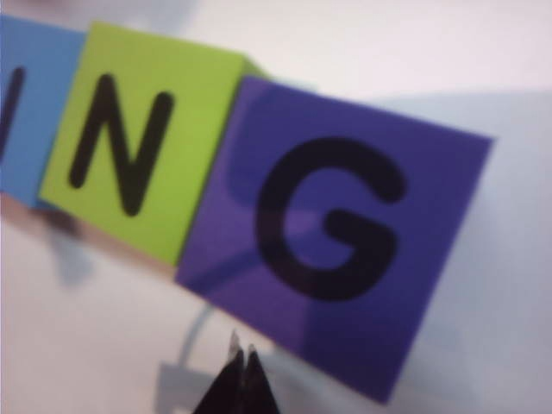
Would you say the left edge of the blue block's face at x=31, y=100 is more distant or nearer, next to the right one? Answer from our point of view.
More distant

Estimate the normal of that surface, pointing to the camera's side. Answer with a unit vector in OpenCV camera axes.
x=-0.41, y=-0.07, z=-0.91

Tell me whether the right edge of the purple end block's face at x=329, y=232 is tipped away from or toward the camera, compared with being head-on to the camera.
Toward the camera

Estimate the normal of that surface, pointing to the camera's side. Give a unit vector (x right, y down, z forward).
x=-0.41, y=-0.07, z=-0.91

